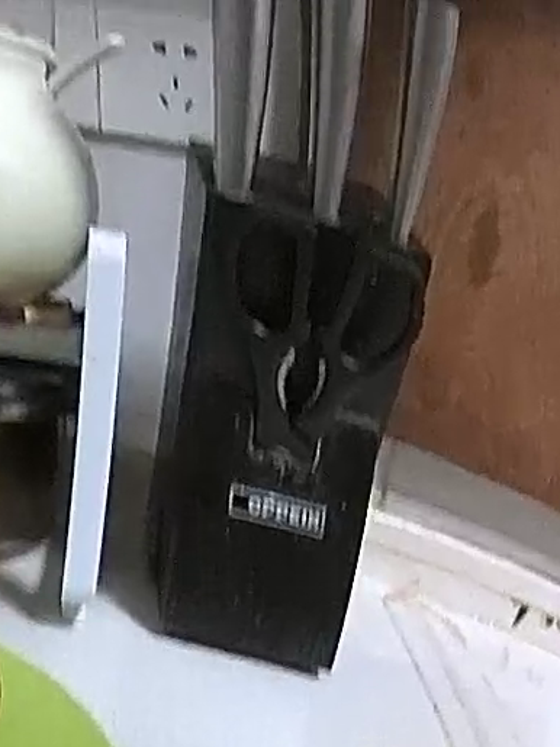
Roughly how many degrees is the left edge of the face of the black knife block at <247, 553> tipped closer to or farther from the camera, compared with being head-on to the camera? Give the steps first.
Normal (right, down, forward): [0.18, -0.02, -0.98]
Result: 7° closer
